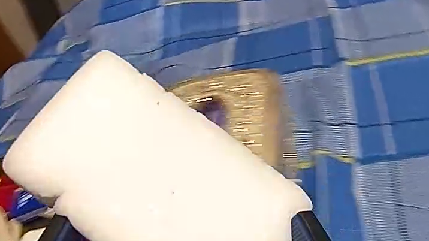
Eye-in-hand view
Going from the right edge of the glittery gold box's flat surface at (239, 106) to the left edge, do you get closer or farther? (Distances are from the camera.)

Farther

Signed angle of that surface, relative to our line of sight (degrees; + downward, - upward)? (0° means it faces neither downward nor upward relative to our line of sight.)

-52

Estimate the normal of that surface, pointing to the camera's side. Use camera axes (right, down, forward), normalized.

x=-0.26, y=-0.74, z=-0.62

